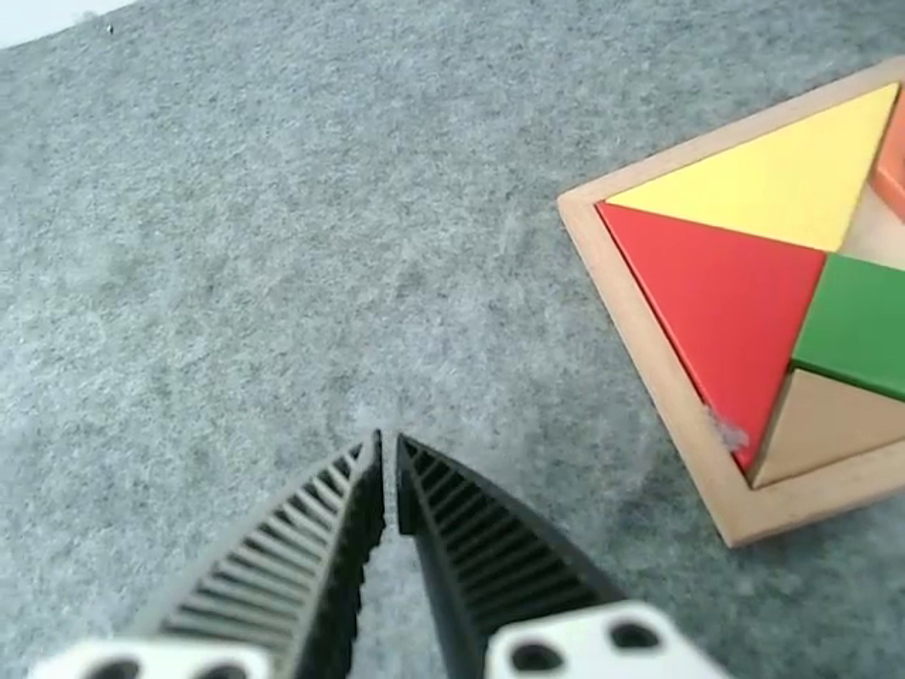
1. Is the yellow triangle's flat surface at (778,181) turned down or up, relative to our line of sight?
Up
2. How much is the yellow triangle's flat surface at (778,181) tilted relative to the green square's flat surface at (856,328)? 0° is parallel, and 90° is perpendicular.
1°
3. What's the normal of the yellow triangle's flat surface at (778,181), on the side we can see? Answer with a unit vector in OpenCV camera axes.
(-0.28, -0.48, -0.83)
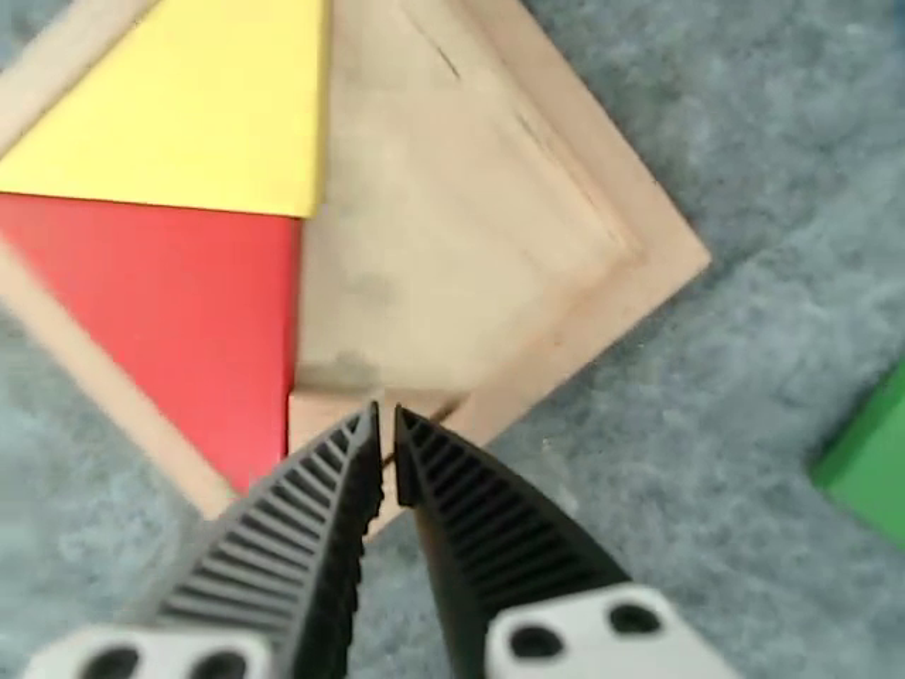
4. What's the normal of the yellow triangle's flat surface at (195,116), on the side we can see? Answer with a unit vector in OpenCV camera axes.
(0.01, 0.15, -0.99)
